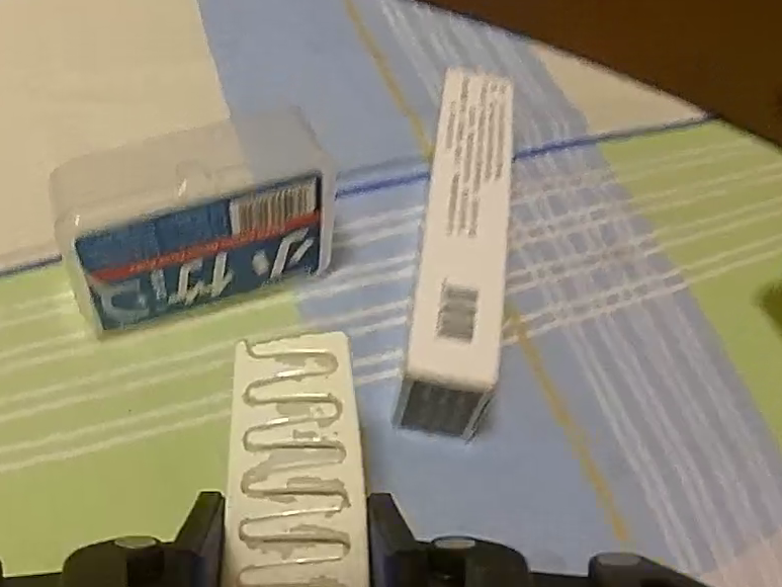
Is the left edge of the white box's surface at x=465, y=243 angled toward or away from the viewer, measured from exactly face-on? Toward the viewer
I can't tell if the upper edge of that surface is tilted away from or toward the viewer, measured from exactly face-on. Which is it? Away from the viewer
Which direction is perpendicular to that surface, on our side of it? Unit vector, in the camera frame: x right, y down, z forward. x=0.12, y=-0.53, z=-0.84
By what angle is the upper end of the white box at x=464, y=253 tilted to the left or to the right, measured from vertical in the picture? To the right by 6°
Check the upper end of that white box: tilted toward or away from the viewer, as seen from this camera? Away from the viewer
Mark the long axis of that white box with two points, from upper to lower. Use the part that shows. x=481, y=72 and x=440, y=433
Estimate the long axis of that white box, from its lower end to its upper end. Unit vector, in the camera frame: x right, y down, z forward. x=0.15, y=-0.83, z=0.53
